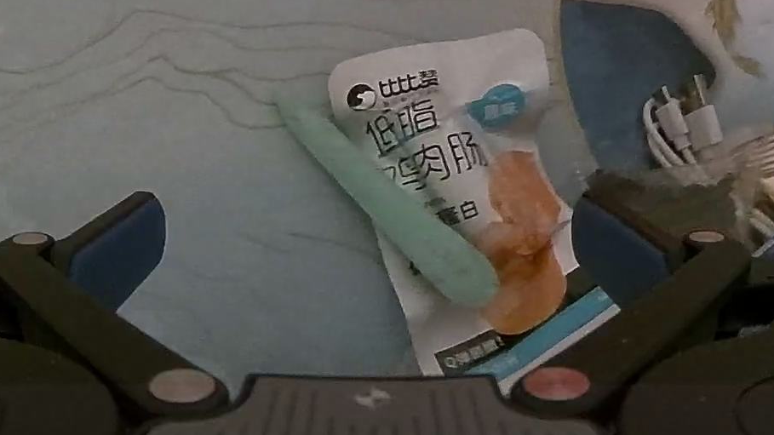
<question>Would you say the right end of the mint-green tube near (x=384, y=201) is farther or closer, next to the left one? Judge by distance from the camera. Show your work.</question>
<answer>Ends: right (x=490, y=301); left (x=279, y=98)
Axis, left to right (right, down, forward): [0.66, 0.65, -0.39]
Result: Closer</answer>
